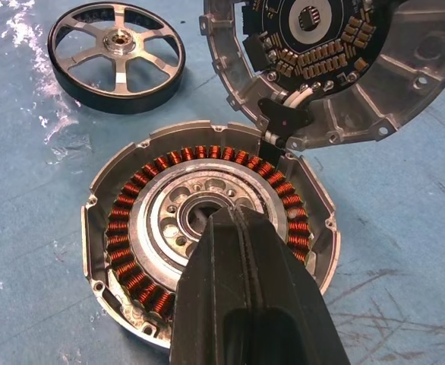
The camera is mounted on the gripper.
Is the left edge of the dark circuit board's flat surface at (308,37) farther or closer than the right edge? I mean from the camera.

farther

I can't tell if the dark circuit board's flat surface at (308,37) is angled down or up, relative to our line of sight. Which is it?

down

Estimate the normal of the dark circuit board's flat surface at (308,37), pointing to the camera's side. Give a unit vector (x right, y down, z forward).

(-0.65, 0.49, -0.58)

